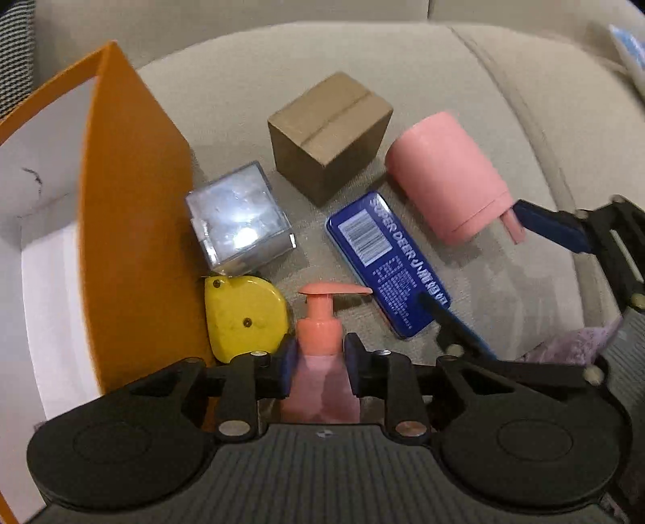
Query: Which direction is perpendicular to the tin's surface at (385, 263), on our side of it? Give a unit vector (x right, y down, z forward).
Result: x=0.02, y=-0.16, z=-0.99
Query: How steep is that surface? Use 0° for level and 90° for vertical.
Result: 4°
